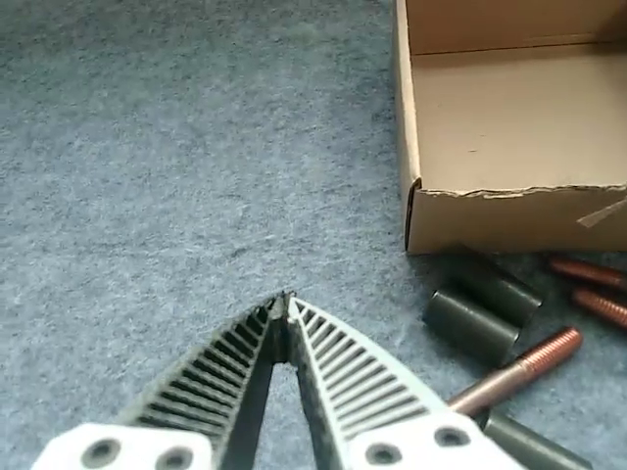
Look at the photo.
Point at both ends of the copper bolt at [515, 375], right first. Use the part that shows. [581, 334] and [454, 413]
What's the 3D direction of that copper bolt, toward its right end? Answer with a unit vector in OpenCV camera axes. (0.88, -0.43, 0.20)
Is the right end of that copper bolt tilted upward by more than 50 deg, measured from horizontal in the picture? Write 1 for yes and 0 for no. 0
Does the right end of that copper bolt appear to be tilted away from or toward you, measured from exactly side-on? away from me
